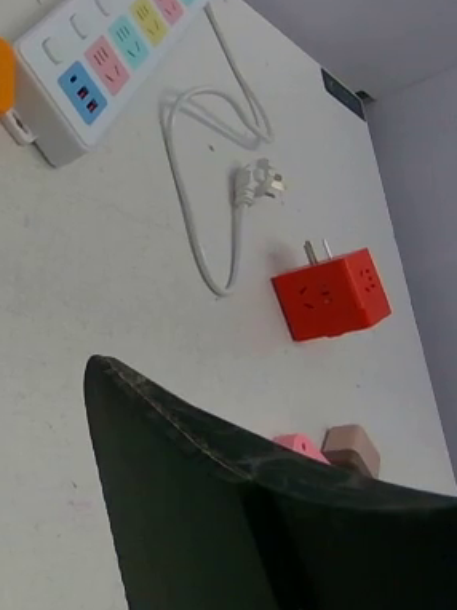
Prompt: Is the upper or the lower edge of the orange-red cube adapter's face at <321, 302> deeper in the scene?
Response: The lower edge

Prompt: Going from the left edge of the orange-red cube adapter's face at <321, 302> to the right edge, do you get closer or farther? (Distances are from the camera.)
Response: Closer

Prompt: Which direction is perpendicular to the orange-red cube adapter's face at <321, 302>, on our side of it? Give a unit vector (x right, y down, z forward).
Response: x=-0.41, y=0.19, z=-0.89

